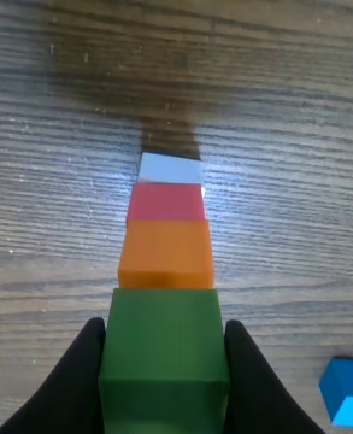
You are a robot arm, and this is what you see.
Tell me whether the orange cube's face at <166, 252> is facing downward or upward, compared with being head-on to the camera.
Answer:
up
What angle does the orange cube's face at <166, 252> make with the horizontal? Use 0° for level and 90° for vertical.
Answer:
87 degrees
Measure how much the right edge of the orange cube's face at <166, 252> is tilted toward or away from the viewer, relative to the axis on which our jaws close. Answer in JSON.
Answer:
{"direction": "none", "degrees": 0}
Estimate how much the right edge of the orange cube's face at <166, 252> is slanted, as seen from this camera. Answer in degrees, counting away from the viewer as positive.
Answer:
2
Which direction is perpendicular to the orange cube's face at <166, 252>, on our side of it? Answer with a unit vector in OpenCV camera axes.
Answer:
(0.04, -0.84, -0.55)
